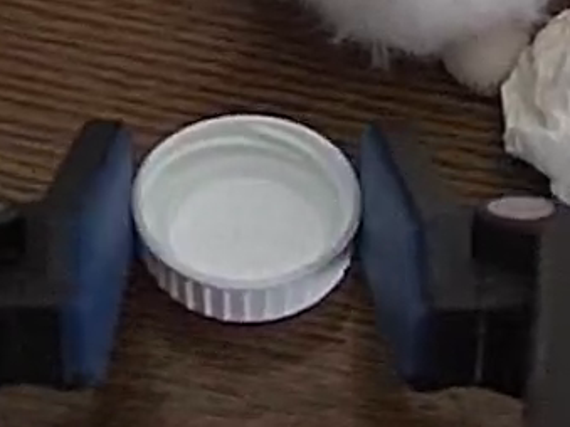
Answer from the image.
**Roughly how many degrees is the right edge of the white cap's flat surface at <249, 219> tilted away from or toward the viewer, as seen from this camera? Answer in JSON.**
{"direction": "none", "degrees": 0}

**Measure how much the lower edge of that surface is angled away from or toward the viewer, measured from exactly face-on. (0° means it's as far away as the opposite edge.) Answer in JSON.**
{"direction": "toward", "degrees": 3}

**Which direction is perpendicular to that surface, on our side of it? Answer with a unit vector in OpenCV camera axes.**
x=0.03, y=-0.06, z=-1.00

